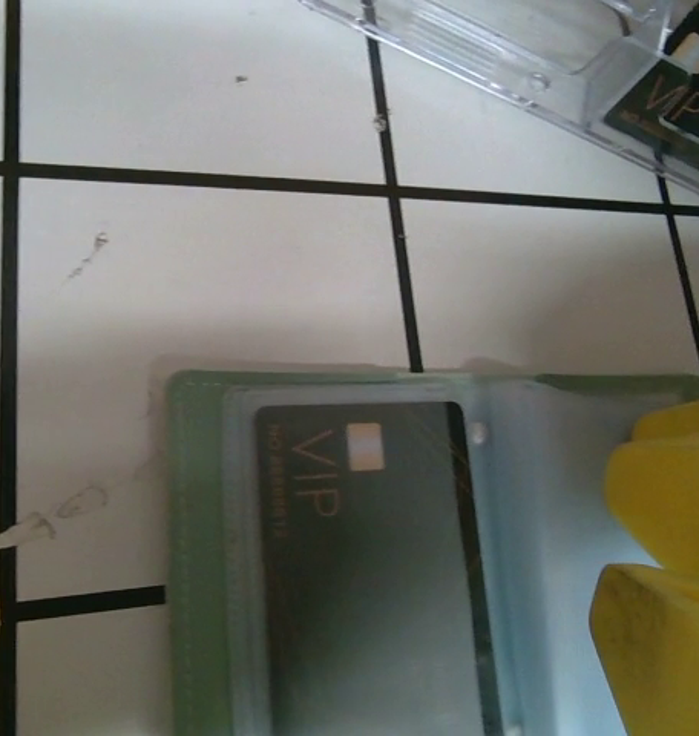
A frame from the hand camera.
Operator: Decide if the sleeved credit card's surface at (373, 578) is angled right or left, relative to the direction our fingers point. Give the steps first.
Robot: Normal (right, down, forward): (0.39, -0.19, -0.90)
Fingers: (-0.09, -0.44, 0.89)
Result: right
